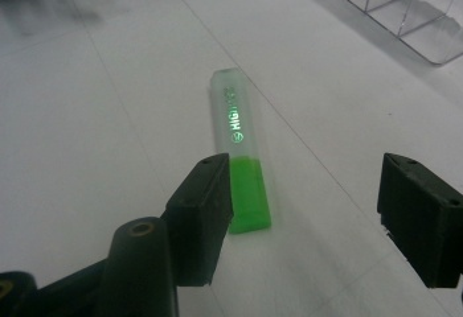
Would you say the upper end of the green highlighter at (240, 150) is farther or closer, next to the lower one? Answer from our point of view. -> Farther.
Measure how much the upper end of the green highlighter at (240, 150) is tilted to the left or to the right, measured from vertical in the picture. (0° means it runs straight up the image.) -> 11 deg left.
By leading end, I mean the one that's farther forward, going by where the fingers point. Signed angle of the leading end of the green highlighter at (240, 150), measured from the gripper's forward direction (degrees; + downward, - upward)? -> -42
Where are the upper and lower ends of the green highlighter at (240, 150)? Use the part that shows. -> (225, 69) and (255, 230)
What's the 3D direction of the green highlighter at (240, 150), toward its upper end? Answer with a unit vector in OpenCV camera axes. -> x=-0.14, y=-0.84, z=0.52
